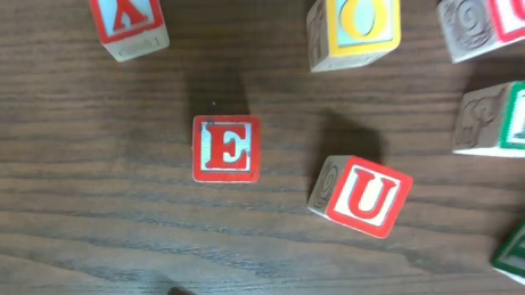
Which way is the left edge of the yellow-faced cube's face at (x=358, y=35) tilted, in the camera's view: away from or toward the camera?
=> Toward the camera.
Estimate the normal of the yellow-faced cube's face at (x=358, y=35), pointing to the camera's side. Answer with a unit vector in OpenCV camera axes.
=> [0.13, 0.01, -0.99]
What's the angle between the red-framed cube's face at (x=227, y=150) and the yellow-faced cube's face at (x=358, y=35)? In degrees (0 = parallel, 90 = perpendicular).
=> 1 degree.
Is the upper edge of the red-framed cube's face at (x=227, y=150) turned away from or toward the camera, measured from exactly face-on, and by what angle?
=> 0 degrees.
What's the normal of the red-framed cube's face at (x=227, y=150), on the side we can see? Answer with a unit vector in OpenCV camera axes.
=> [0.14, 0.00, -0.99]
